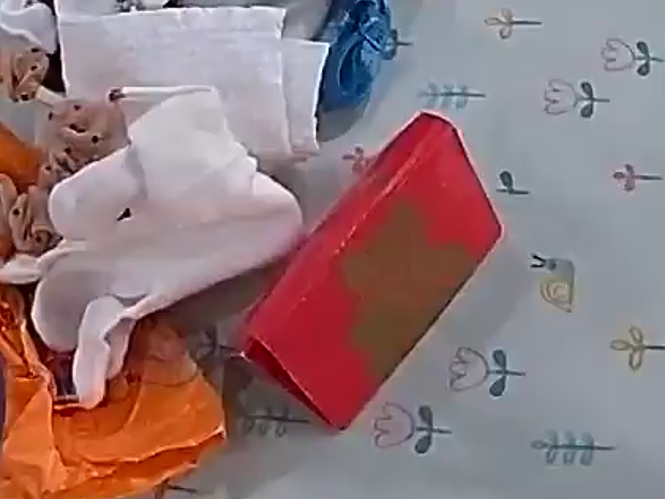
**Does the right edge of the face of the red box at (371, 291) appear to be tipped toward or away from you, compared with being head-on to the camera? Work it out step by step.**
Normal (right, down, forward): [0.60, 0.31, -0.74]
Result: away from me

